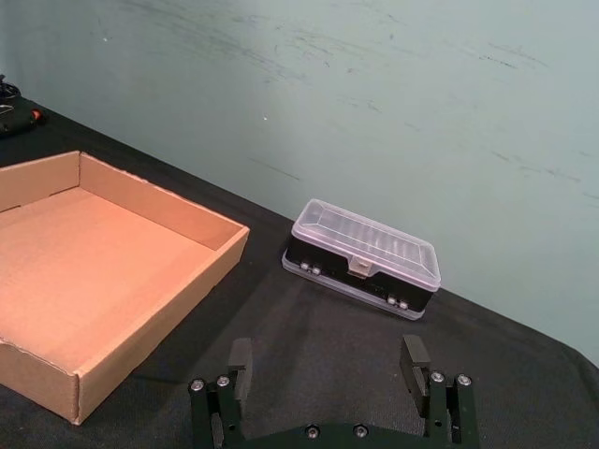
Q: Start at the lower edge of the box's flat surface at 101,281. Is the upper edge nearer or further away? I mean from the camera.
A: Further away.
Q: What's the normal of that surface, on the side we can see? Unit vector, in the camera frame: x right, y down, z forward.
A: [0.31, -0.84, -0.44]
